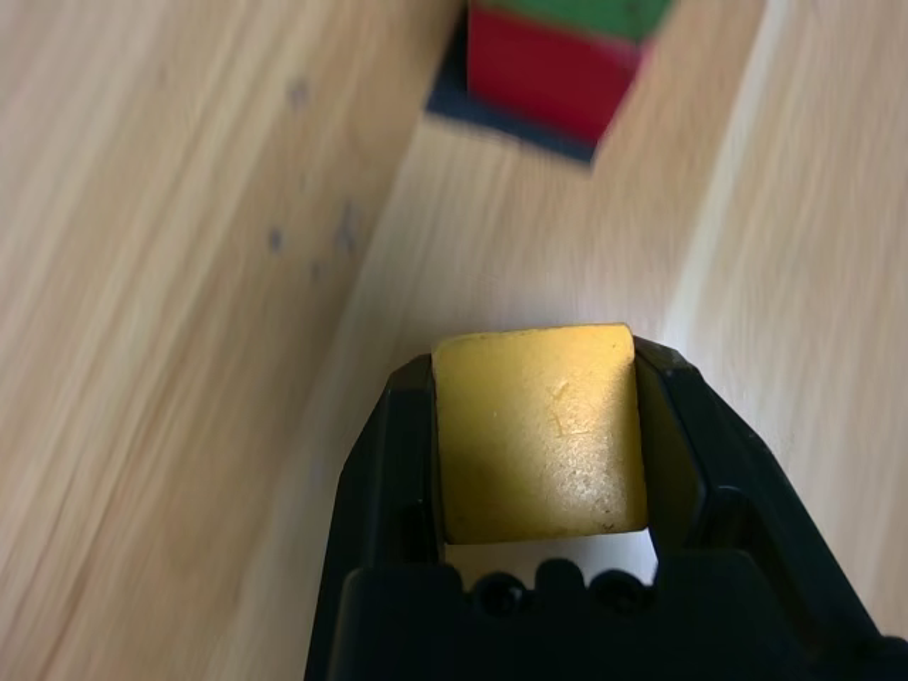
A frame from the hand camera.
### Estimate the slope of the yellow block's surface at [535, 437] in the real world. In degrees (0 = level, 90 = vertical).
4°

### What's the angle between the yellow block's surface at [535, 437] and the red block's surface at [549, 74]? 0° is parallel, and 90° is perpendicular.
88°

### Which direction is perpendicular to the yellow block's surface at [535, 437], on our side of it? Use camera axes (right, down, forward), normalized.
(-0.08, -0.15, -0.98)

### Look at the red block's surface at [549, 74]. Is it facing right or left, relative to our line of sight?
left

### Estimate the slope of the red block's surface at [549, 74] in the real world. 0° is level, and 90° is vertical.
89°

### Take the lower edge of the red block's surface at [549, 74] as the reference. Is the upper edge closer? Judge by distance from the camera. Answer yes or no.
yes

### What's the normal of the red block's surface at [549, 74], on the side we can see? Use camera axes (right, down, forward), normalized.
(-0.42, 0.90, -0.14)

